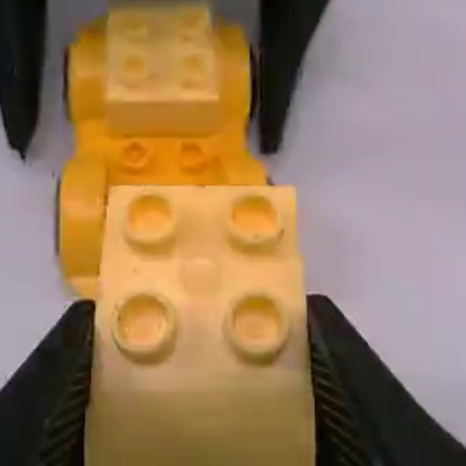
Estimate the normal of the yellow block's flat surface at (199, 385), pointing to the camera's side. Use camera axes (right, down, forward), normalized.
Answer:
[0.06, -0.31, -0.95]
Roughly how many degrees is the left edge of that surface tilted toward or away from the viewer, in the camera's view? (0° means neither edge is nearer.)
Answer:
Toward by 1°.
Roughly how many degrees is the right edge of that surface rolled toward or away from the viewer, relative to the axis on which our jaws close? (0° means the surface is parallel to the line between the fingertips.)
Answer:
Away by 2°.
